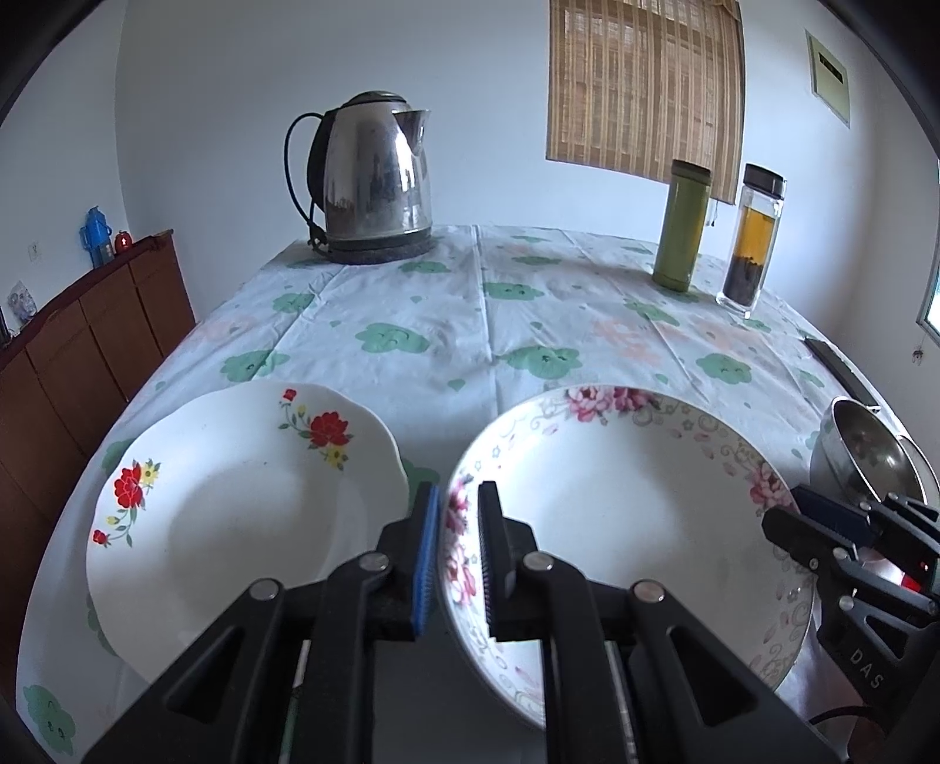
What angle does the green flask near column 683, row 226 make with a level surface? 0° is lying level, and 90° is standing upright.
88 degrees

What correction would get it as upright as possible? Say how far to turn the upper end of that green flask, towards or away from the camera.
Turn it towards the camera by 2 degrees

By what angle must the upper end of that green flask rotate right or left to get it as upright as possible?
Turn it right by 1 degree

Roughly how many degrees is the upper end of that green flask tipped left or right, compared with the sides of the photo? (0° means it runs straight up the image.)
Right by 11 degrees

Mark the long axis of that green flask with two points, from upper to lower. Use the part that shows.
column 692, row 163 and column 669, row 289

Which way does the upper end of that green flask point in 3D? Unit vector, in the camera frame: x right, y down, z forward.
x=0.03, y=-0.82, z=-0.58

